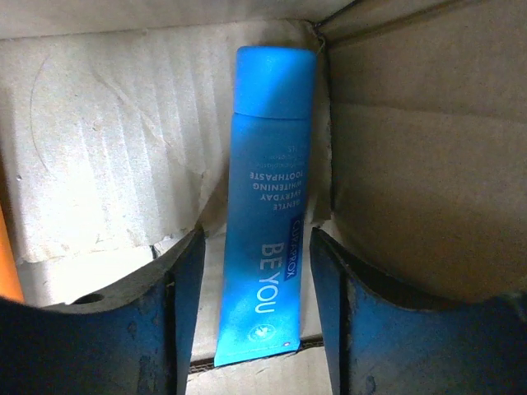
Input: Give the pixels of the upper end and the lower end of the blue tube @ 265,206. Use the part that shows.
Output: 278,47 and 252,369
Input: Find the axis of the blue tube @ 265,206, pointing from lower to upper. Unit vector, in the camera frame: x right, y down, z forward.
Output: x=0.08, y=-0.96, z=-0.29
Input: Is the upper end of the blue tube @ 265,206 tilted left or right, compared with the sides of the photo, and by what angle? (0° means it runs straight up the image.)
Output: 5° right
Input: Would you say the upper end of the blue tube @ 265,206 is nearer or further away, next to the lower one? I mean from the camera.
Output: Nearer
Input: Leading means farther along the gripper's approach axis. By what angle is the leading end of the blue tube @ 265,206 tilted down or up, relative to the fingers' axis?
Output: 56° up
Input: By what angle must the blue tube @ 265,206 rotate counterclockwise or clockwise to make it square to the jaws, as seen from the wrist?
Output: Turn it 6° counterclockwise
